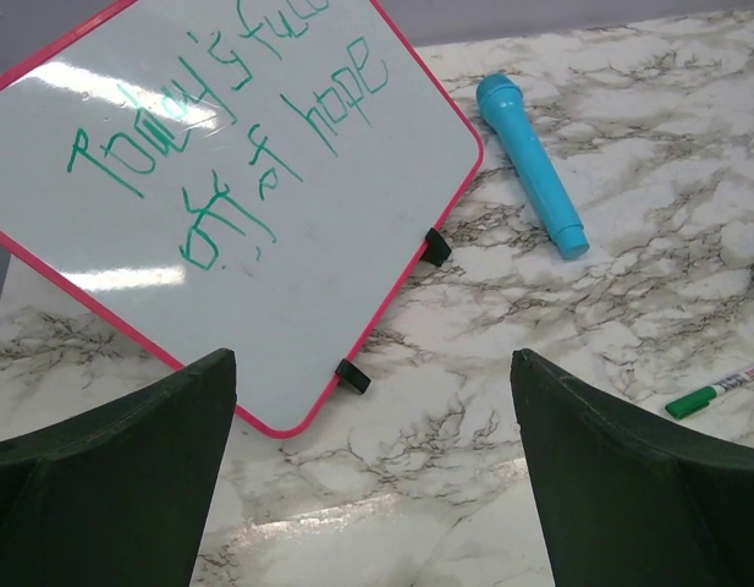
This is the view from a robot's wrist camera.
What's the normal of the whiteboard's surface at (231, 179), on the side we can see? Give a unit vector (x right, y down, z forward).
x=0.53, y=-0.11, z=-0.84
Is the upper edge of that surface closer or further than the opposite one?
further
